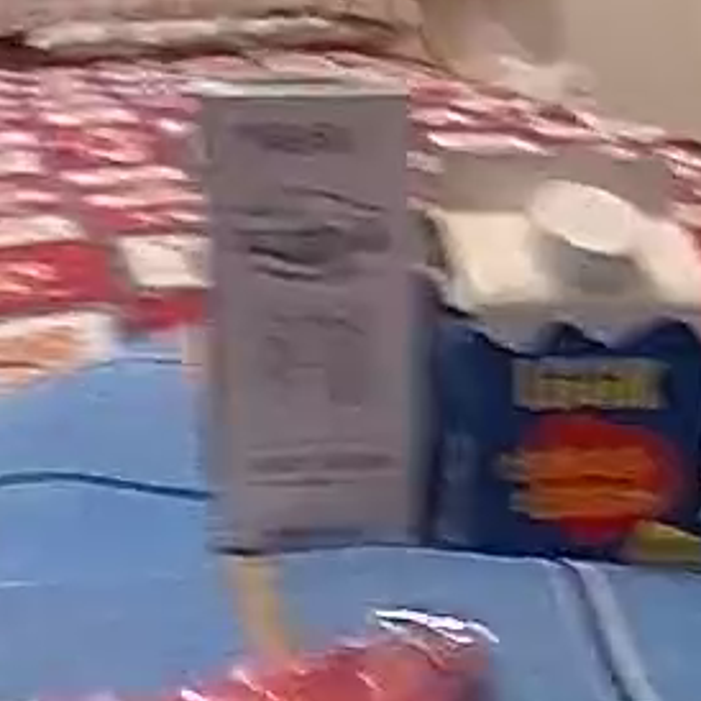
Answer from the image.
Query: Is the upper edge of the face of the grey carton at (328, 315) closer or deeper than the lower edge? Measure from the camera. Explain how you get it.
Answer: Normal (right, down, forward): x=0.12, y=0.24, z=-0.96
Result: closer
